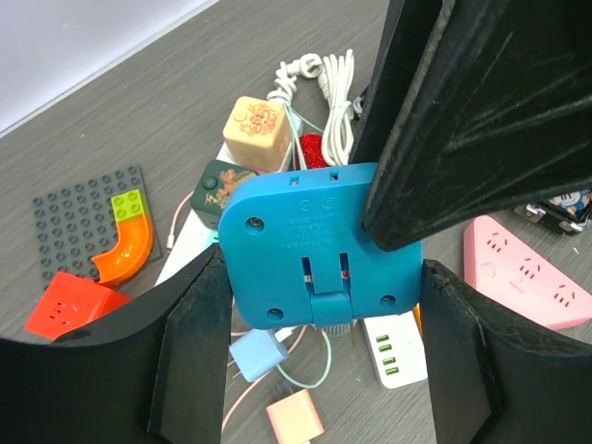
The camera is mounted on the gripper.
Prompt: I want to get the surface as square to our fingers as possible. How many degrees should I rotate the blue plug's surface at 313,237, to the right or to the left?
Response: turn it to the left by 2 deg

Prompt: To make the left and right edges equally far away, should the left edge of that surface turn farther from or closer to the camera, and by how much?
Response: turn it closer to the camera by 2 deg

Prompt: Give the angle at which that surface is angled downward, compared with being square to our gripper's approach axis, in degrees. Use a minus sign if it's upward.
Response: -21

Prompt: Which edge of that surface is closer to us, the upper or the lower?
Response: the upper edge

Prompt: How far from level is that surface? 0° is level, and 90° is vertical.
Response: 53 deg

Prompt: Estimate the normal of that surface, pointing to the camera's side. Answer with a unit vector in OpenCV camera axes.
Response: [-0.06, 0.50, -0.86]

